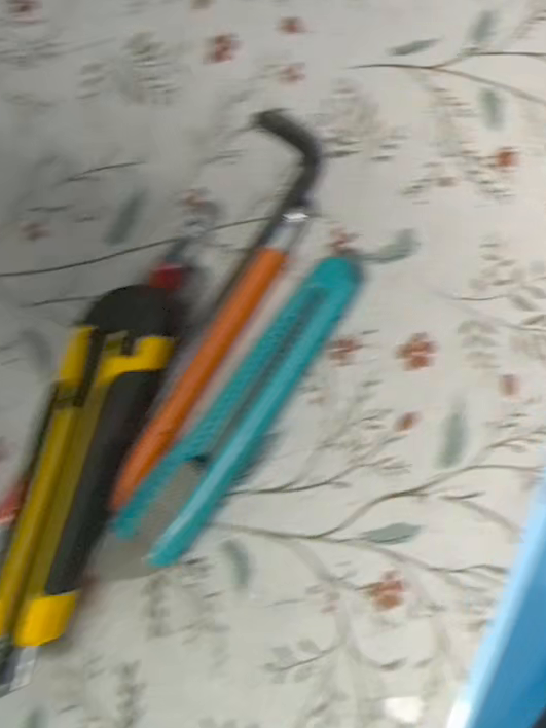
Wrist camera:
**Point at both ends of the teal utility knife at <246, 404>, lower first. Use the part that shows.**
<121, 584> and <349, 257>

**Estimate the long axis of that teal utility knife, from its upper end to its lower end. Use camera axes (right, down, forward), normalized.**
[-0.48, 0.84, 0.25]

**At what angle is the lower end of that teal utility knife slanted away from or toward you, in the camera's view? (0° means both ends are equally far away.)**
away by 17 degrees

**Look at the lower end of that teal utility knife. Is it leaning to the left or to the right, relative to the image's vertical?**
left

